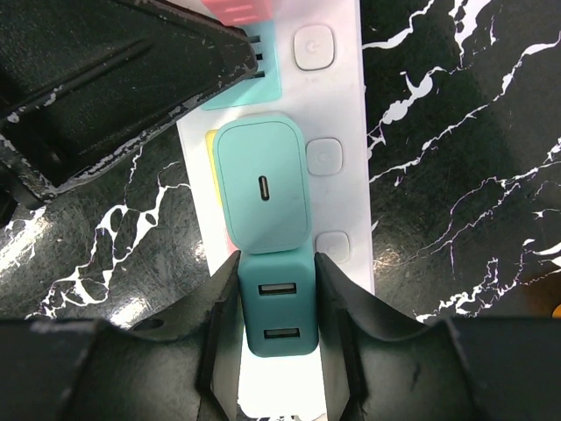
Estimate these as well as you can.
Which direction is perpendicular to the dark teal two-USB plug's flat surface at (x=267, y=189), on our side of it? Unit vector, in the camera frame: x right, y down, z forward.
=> (-0.06, 0.24, -0.97)
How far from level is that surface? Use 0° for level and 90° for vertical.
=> 5 degrees
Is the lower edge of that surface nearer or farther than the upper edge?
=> farther
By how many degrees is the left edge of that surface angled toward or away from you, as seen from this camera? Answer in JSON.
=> {"direction": "away", "degrees": 6}
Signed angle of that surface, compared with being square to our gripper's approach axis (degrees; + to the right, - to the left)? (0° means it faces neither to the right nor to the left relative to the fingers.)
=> -3
